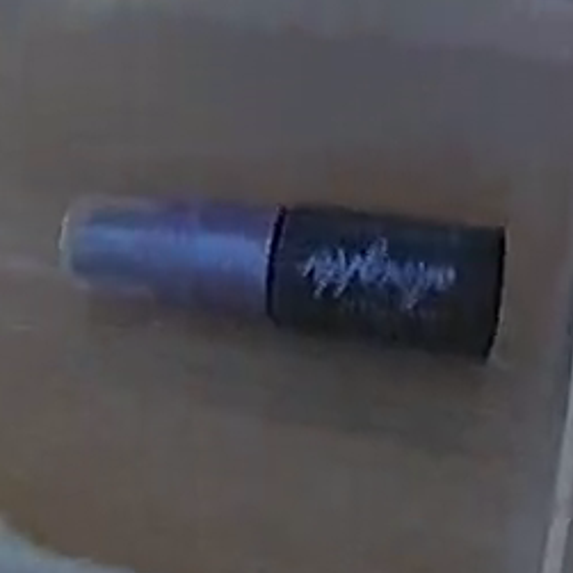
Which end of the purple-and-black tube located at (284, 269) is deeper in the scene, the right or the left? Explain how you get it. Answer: Ends: left (66, 239); right (502, 303)
Axis, right to left (right, down, forward): [-0.96, -0.14, 0.26]
Result: the left end
